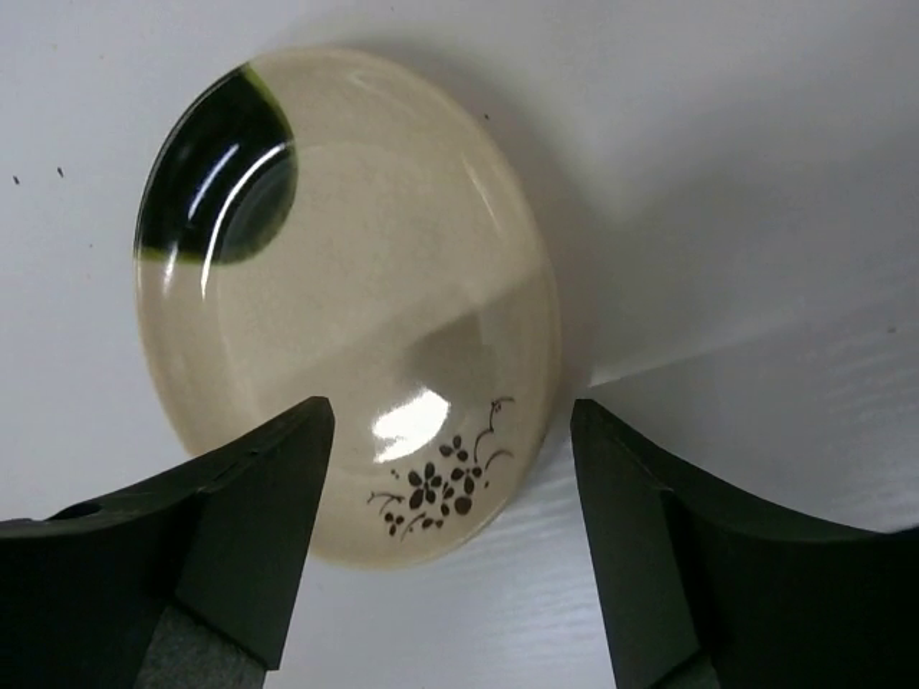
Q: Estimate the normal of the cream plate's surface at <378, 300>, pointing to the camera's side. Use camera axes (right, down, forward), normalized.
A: x=-0.44, y=0.20, z=-0.88
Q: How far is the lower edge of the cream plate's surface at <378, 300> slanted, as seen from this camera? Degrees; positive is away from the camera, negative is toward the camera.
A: 9
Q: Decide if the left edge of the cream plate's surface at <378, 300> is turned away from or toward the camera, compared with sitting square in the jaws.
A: Away.
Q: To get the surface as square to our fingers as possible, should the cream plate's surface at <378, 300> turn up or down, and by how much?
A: Turn it down by 38 degrees.
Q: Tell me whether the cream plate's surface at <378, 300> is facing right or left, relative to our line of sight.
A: Left.
